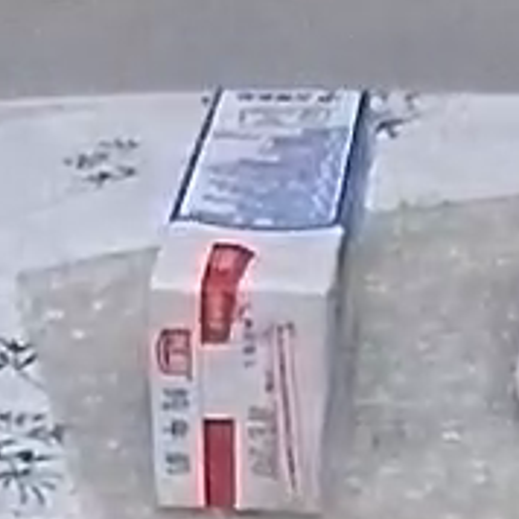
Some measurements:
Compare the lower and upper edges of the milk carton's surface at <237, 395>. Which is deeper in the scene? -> the lower edge
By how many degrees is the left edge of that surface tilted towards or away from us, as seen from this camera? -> away from us by 7°
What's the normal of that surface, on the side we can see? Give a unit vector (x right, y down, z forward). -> [-0.09, 0.50, -0.86]
